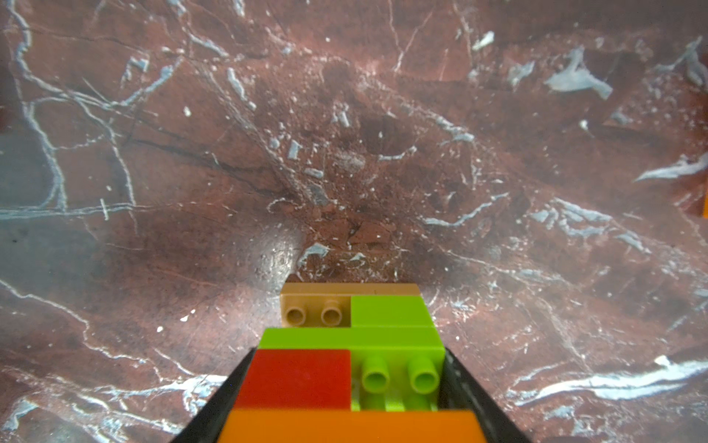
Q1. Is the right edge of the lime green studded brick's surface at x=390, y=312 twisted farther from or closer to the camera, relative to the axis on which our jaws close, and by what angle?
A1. 0 deg

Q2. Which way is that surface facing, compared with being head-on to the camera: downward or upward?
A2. Upward

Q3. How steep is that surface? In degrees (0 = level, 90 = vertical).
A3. 90 deg

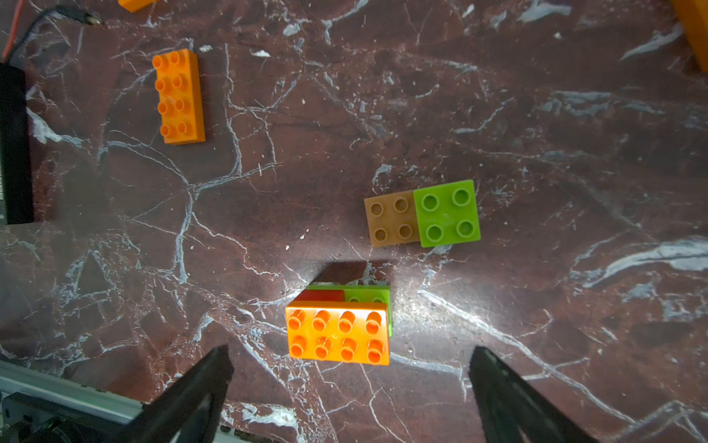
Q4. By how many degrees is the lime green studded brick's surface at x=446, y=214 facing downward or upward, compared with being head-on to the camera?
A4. 3 deg downward

